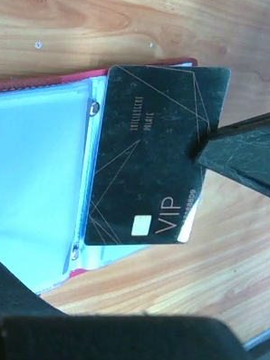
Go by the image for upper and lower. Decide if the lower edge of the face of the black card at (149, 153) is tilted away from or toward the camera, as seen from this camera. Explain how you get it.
Normal (right, down, forward): [0.50, 0.29, -0.82]
Result: away
